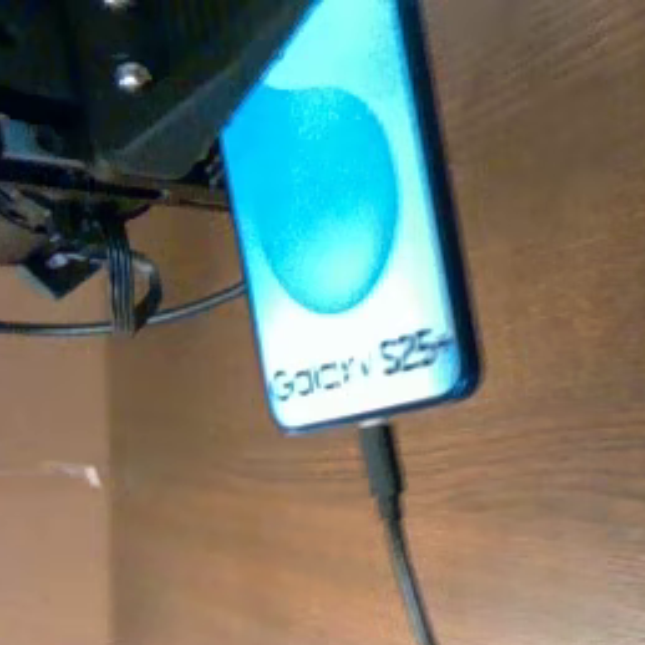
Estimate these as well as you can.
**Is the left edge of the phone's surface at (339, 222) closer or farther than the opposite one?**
Farther.

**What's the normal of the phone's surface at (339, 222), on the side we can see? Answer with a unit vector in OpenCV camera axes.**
(-0.72, 0.01, -0.70)

